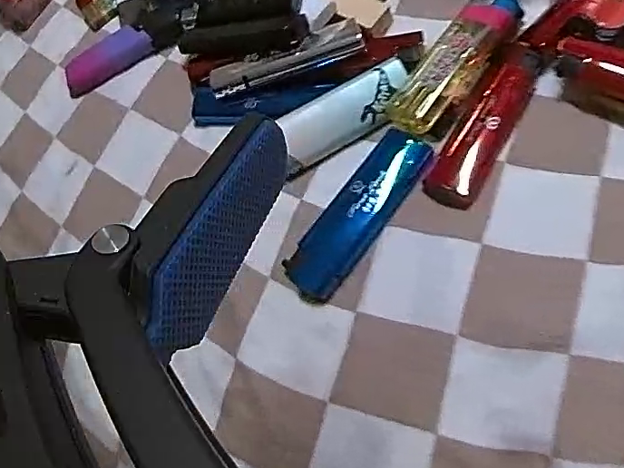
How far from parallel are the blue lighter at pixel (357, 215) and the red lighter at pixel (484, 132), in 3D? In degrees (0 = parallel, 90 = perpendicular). 2°
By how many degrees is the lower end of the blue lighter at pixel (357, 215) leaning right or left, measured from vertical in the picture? left by 36°
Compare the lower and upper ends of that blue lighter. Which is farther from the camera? the upper end
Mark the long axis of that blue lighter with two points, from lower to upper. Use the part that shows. (299, 296) and (415, 133)
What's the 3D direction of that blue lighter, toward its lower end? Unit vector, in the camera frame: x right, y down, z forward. (-0.59, 0.80, -0.14)
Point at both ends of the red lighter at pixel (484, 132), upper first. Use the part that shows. (529, 59) and (439, 204)
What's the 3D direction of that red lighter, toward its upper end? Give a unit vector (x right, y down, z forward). (0.59, -0.80, 0.10)
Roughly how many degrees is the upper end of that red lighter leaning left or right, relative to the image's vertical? right by 32°
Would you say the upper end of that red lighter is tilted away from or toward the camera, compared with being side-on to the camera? away from the camera
